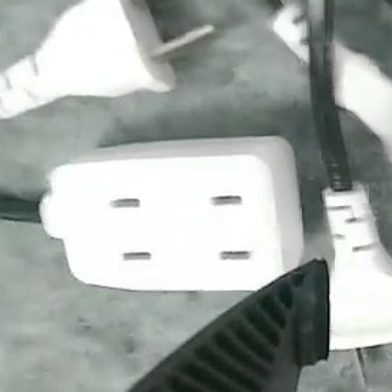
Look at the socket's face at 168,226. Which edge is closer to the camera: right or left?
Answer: right
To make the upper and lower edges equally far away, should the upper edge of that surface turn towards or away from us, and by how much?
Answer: turn it 24 deg away from us
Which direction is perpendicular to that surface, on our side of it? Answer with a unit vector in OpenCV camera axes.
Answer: x=-0.23, y=0.35, z=-0.91
